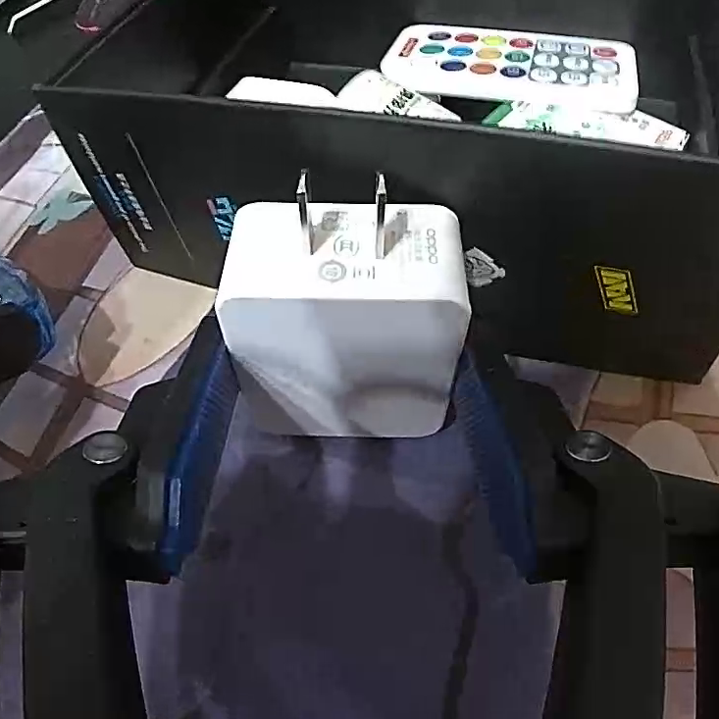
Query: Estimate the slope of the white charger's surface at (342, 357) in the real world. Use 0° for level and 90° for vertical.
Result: 85°
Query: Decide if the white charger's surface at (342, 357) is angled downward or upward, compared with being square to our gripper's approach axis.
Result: down
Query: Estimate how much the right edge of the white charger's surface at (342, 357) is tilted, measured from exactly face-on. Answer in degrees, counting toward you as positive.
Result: 6
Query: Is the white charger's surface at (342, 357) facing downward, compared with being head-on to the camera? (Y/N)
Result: Y
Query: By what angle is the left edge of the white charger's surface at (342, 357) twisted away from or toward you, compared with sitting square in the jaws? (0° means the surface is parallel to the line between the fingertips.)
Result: 3° away
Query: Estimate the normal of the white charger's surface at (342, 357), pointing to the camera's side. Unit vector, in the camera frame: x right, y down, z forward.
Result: [-0.04, 0.83, -0.56]
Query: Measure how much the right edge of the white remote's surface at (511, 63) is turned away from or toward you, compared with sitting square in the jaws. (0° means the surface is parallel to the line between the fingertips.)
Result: 8° toward
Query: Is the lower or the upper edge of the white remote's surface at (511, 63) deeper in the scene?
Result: upper
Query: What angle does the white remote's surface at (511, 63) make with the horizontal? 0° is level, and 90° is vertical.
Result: 3°
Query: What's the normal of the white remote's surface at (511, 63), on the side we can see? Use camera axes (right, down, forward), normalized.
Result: [-0.12, -0.54, -0.84]
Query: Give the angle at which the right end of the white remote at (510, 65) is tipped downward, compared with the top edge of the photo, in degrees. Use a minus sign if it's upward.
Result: 7
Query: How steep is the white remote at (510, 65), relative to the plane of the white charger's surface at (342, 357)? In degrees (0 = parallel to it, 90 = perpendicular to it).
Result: 19°
